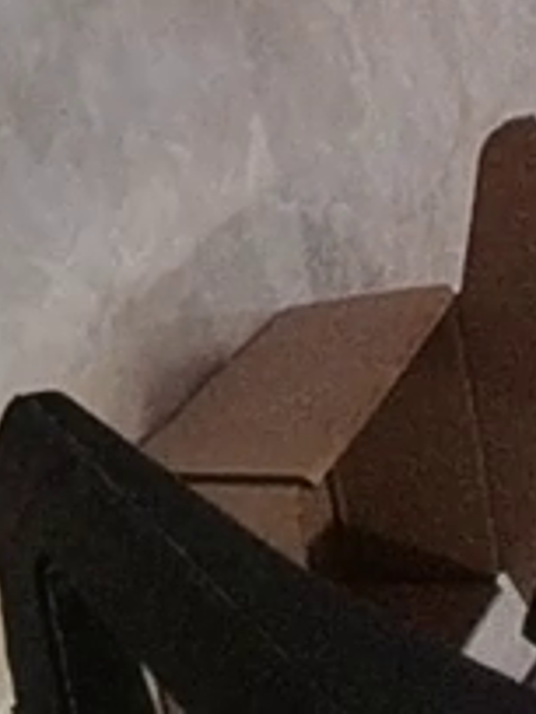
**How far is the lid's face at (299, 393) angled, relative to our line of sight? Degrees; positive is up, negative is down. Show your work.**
Normal (right, down, forward): (-0.26, -0.88, -0.40)
Result: 64

